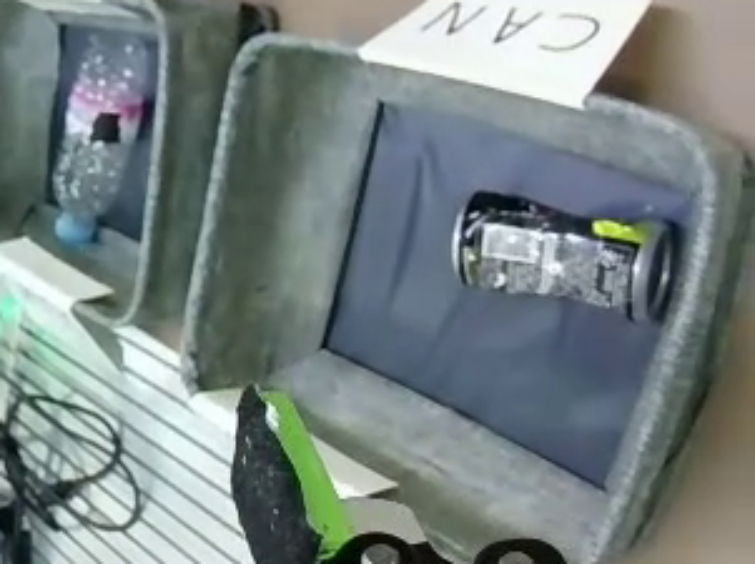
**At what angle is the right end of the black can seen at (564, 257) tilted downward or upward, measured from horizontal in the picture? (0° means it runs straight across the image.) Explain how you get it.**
Ends: right (672, 280); left (454, 234)
Result: Down by 12 degrees

